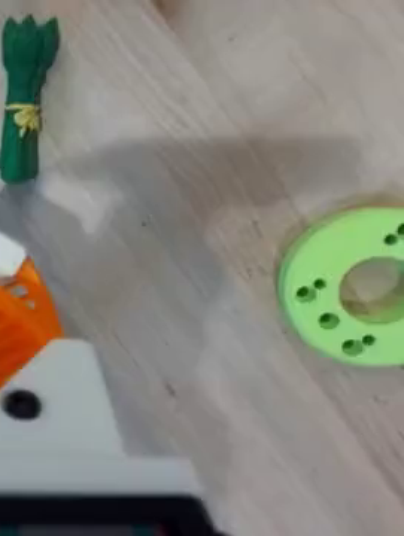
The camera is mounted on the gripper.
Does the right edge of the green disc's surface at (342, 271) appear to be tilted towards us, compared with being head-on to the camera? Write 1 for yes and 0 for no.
0
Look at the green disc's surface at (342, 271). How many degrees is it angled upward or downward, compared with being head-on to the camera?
Down by 11°
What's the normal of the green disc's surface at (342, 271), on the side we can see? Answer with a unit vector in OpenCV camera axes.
x=0.12, y=0.17, z=-0.98
